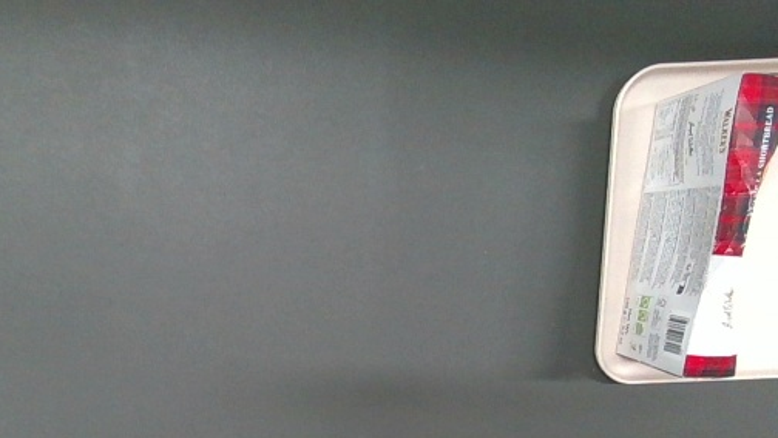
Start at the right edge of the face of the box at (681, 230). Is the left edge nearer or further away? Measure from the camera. further away
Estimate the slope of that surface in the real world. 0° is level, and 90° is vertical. 89 degrees
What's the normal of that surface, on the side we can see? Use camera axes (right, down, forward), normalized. [-0.99, -0.06, -0.15]
